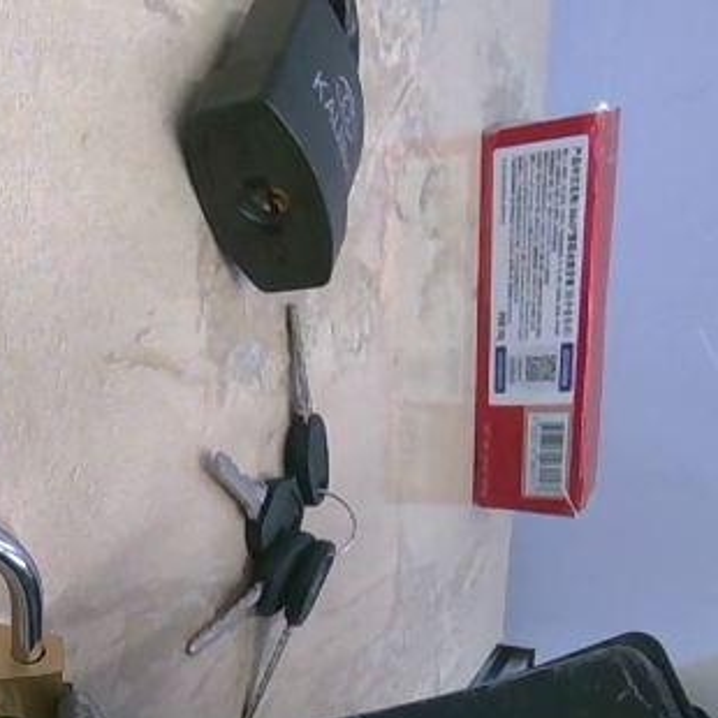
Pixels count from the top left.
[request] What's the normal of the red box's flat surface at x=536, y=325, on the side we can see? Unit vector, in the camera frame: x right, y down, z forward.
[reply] [-0.23, 0.25, -0.94]
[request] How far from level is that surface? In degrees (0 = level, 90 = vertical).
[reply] 84°.
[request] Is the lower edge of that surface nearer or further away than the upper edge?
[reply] Further away.
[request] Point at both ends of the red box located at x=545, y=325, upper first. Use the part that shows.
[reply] x=557, y=117 and x=533, y=514
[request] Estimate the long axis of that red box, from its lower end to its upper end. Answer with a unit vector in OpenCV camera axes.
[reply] [-0.06, -0.97, -0.25]
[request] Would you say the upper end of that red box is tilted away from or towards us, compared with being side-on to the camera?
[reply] Towards.
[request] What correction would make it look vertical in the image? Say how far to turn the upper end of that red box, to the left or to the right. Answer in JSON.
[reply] {"turn": "left", "degrees": 4}
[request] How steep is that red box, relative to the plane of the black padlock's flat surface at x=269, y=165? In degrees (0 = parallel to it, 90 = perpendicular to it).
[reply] 33°.
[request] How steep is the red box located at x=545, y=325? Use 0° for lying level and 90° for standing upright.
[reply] 0°.
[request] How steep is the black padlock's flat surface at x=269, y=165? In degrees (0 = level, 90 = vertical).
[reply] 87°.
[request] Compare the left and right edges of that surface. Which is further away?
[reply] Left.
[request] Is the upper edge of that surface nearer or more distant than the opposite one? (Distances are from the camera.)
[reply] Nearer.
